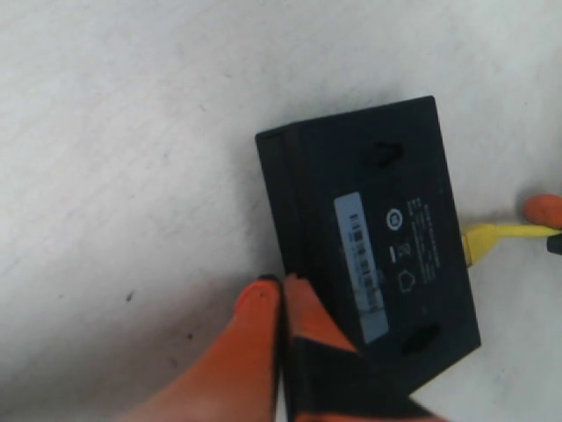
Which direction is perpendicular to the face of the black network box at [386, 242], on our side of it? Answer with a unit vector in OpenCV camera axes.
[0.52, -0.01, -0.86]
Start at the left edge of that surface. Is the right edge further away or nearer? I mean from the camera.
further away
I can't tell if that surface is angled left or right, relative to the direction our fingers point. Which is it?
right
